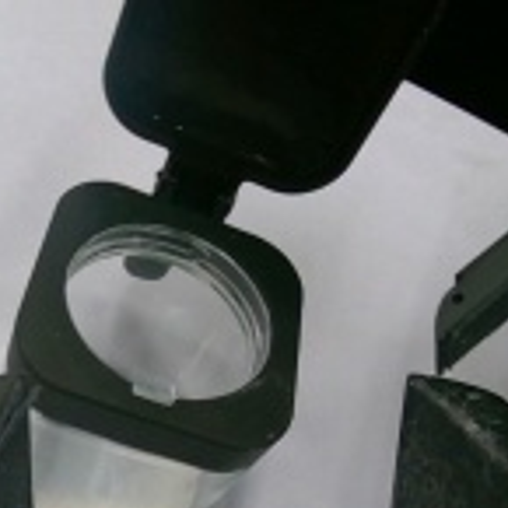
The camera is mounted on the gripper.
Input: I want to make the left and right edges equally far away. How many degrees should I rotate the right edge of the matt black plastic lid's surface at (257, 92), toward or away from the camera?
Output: Turn it toward the camera by 1 deg
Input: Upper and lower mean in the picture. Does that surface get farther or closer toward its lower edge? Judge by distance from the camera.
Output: Farther
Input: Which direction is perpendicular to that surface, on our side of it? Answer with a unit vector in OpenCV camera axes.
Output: x=0.01, y=0.58, z=-0.82
